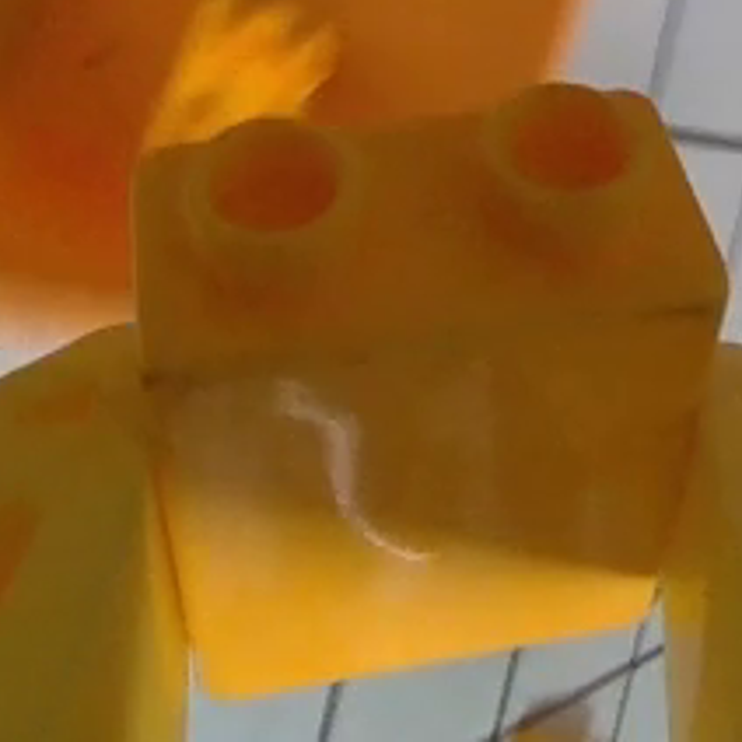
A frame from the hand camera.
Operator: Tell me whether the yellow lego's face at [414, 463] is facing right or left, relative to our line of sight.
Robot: Right
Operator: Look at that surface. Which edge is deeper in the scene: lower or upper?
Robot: Lower
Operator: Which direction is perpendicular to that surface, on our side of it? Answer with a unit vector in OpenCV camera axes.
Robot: [0.11, 0.73, -0.67]
